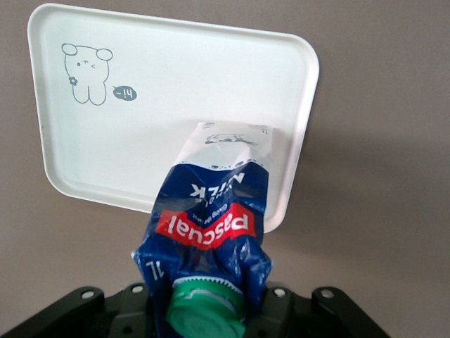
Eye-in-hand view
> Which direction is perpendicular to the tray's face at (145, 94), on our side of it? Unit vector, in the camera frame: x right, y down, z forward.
x=-0.17, y=0.33, z=-0.93
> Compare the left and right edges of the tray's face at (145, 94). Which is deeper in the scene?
the left edge
